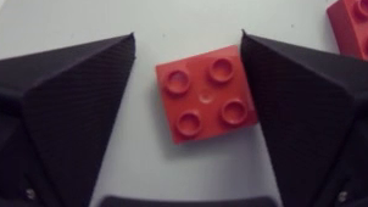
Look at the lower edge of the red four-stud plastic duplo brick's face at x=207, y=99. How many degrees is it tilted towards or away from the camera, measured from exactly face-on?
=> away by 2 degrees
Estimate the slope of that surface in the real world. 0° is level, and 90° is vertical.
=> 3 degrees
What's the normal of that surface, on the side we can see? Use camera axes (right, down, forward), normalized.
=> (-0.07, 0.05, -1.00)
